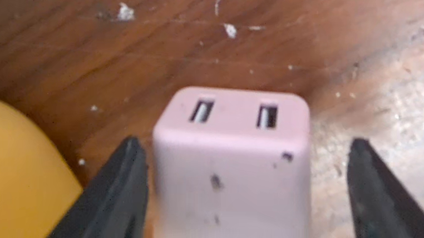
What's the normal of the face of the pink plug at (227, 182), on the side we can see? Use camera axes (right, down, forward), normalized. (-0.21, 0.57, -0.80)
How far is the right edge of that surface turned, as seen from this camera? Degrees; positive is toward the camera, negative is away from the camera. 14
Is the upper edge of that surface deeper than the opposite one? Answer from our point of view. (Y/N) N
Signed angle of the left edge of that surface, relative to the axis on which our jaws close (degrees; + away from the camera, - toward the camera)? 9
